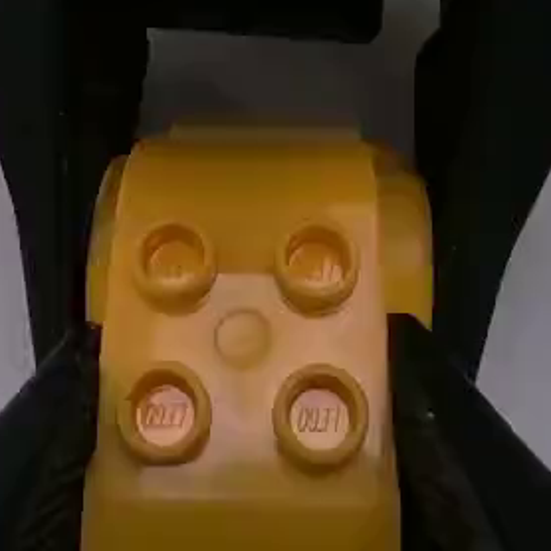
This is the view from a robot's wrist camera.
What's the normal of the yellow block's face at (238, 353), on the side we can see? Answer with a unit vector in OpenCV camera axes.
x=-0.01, y=-0.24, z=-0.97
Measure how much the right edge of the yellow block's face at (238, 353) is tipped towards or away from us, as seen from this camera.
towards by 3 deg
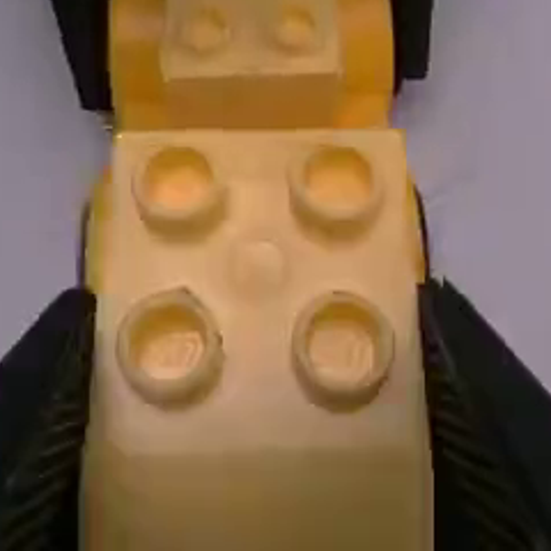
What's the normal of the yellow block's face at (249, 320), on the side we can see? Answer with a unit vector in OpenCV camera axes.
x=-0.02, y=-0.32, z=-0.95
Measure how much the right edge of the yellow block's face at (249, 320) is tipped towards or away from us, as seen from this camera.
towards by 3 deg
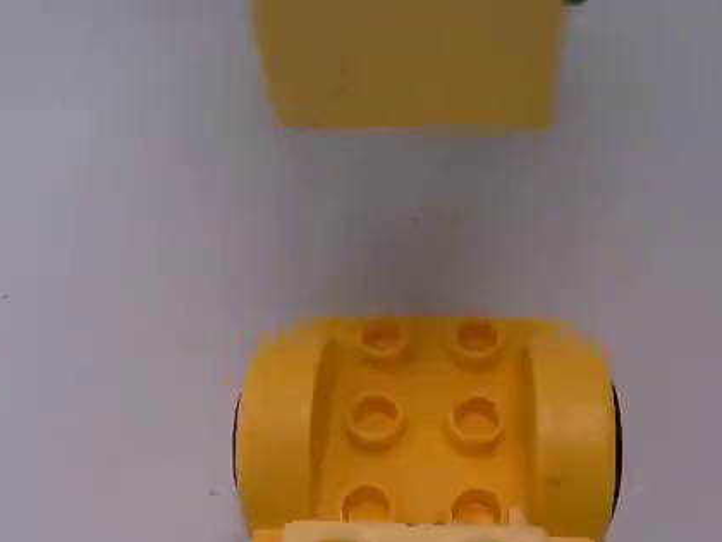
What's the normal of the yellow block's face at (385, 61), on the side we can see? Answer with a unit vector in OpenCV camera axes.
x=-0.08, y=0.63, z=-0.77
